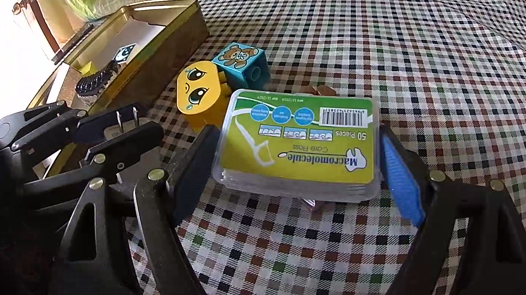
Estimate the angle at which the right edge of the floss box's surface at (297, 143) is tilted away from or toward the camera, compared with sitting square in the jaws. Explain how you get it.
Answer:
Normal (right, down, forward): (-0.19, -0.31, -0.93)
Line between the fingertips: (0.99, 0.03, -0.13)
Result: 4 degrees toward
